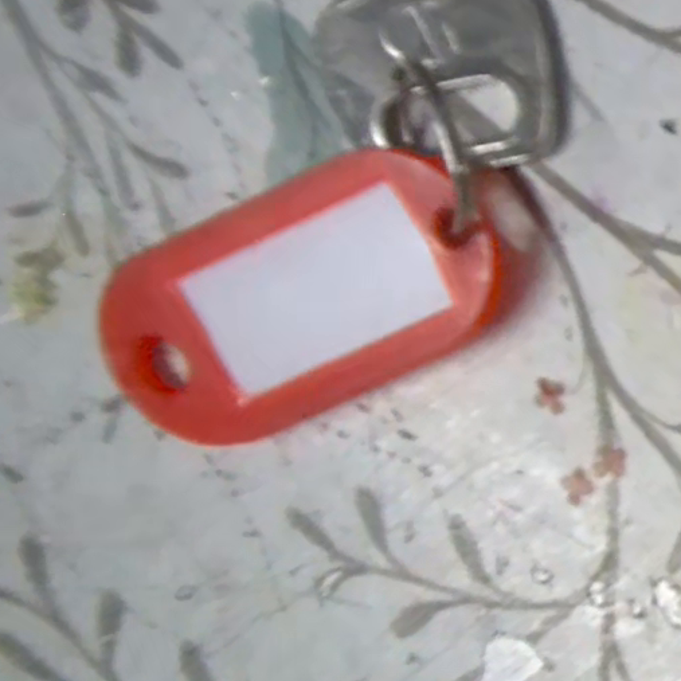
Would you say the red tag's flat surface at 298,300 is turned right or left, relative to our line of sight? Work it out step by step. Normal (right, down, forward): [-0.65, 0.16, -0.75]
Result: Left
